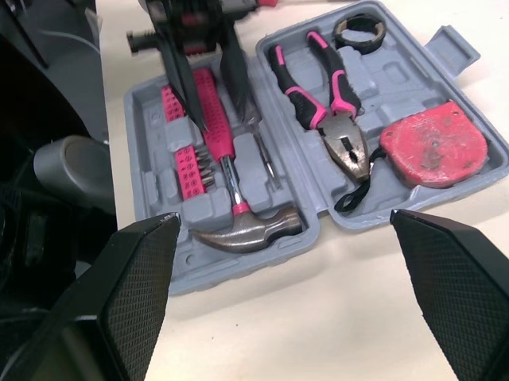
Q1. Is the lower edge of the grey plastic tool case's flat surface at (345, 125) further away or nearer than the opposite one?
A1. Nearer.

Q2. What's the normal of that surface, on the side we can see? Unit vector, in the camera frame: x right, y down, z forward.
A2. (-0.22, -0.50, -0.83)

